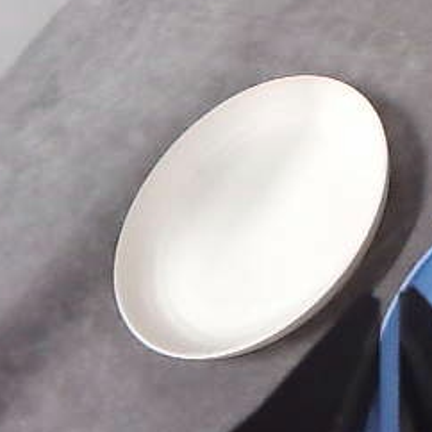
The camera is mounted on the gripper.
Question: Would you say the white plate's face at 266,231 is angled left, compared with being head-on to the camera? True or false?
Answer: true

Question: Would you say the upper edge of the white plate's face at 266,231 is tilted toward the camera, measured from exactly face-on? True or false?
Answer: false

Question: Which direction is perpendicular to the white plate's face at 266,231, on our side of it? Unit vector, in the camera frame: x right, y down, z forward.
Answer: [-0.63, -0.50, -0.60]

